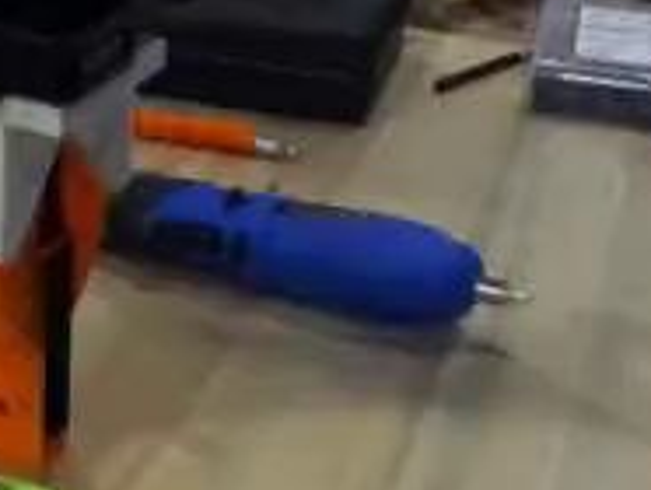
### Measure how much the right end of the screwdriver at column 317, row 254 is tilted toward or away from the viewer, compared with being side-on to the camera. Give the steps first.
Ends: right column 526, row 298; left column 112, row 211
Axis, left to right (right, down, forward): (0.95, 0.20, -0.26)
Result: Toward by 16°

